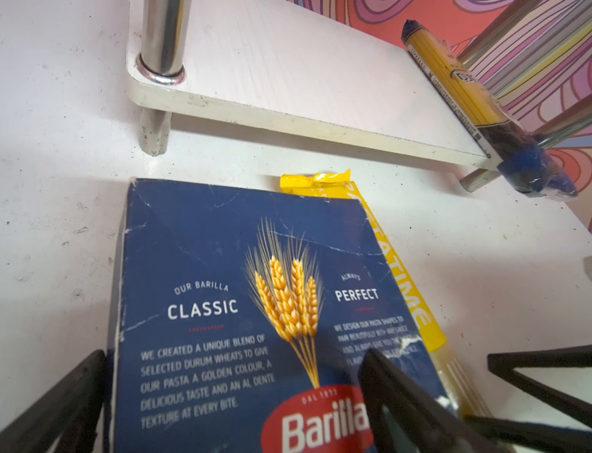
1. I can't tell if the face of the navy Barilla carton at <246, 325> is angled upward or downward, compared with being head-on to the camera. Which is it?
up
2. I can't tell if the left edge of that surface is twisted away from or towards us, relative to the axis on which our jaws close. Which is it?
towards
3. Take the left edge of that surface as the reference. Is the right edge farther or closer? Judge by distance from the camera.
farther
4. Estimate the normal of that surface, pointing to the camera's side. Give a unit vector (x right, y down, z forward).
[0.50, -0.52, -0.69]
